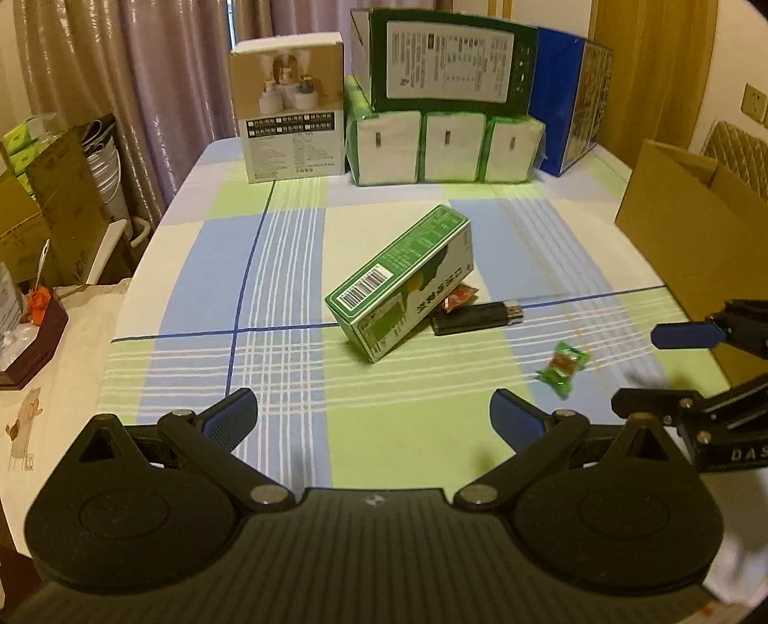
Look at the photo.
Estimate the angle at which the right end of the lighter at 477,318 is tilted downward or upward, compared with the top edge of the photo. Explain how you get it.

Ends: right 523,310; left 431,325
Result: 10 degrees upward.

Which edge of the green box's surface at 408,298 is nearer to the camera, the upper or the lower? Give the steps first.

Normal (right, down, forward): (0.64, 0.52, -0.56)
Result: The upper edge.

